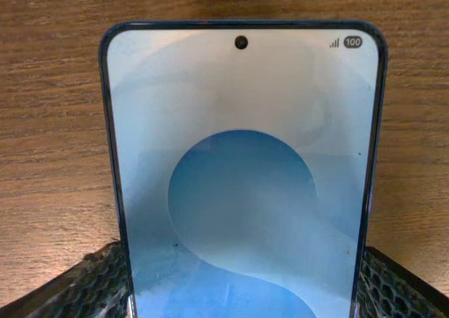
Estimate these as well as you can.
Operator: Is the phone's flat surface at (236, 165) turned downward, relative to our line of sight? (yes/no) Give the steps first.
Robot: Normal (right, down, forward): (-0.11, 0.26, -0.96)
Result: Yes
